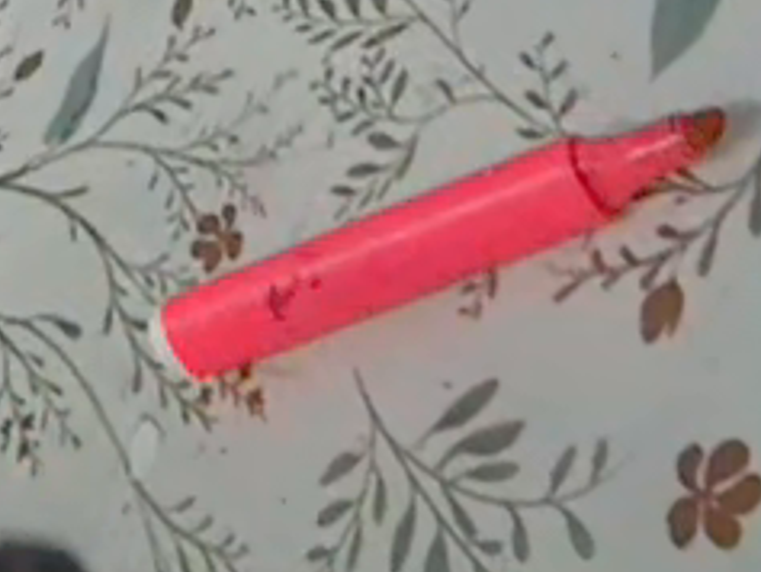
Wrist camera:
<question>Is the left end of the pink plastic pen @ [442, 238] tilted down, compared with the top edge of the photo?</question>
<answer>yes</answer>
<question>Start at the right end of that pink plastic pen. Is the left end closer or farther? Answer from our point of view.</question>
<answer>farther</answer>
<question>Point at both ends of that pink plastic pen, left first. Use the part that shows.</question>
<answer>[164, 348] and [730, 124]</answer>
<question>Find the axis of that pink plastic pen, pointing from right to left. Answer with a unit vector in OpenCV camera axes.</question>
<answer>(-0.82, 0.33, 0.46)</answer>
